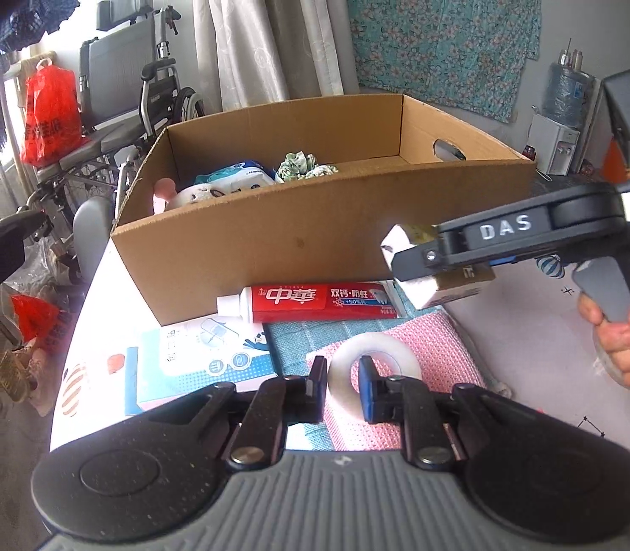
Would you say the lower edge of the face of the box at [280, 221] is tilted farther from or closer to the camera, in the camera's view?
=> Farther.
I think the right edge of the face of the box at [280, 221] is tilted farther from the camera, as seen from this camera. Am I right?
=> Yes.
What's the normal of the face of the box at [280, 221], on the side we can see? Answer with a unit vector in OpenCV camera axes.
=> x=0.27, y=0.68, z=-0.68
